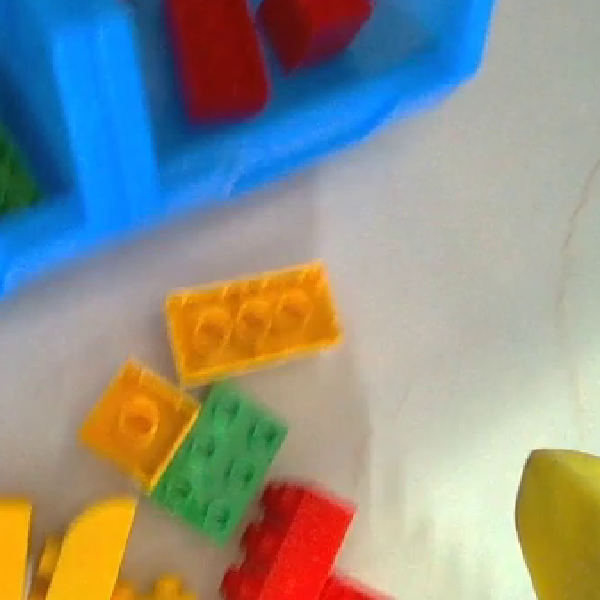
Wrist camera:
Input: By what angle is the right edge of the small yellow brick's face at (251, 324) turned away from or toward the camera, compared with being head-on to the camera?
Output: 14 degrees away
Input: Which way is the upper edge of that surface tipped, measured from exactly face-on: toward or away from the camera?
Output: away
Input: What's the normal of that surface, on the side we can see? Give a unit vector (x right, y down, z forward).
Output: (0.31, -0.25, -0.92)
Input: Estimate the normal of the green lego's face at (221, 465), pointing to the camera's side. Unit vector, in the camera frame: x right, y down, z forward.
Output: (0.33, -0.20, -0.92)
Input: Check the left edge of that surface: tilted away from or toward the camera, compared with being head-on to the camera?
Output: toward
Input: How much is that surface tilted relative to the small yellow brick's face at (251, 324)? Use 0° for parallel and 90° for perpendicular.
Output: 3 degrees
